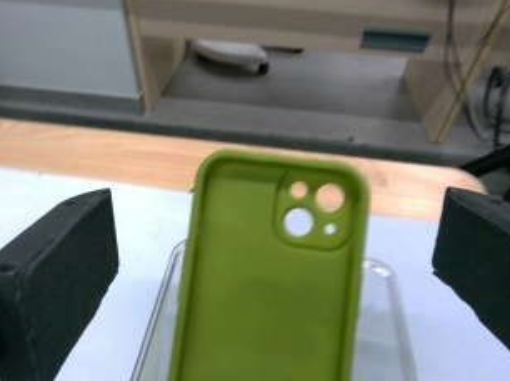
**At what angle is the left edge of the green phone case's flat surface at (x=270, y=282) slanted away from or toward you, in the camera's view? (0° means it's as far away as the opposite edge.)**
Toward by 3 deg.

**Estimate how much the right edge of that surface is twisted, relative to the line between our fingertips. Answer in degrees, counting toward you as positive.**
2

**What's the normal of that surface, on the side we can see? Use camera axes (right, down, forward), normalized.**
[0.01, -0.11, -0.99]

